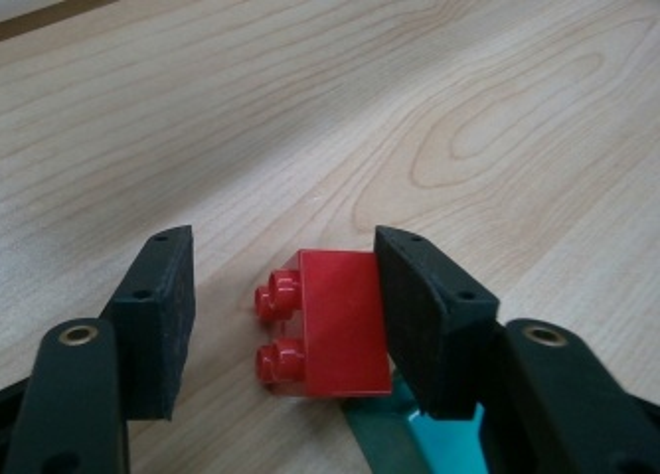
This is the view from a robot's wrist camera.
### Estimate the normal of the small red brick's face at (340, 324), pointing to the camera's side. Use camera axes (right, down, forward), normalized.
[0.30, -0.41, -0.86]

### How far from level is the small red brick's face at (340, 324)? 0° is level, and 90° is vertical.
6 degrees

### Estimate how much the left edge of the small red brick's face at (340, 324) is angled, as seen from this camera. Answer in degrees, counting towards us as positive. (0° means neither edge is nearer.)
20

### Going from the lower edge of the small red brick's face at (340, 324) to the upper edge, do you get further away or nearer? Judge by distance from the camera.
Further away

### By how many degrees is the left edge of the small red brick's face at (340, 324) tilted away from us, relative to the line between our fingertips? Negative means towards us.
-7

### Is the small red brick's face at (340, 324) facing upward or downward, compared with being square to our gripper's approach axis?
Upward

